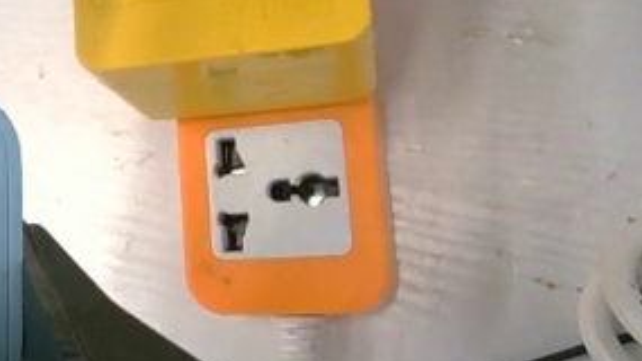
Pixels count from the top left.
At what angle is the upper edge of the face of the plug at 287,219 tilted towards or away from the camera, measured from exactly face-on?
away by 3°
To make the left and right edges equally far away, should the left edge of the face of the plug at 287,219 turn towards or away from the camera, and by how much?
turn it towards the camera by 7°
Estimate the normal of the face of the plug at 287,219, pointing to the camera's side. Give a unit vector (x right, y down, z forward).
(-0.10, -0.08, -0.99)
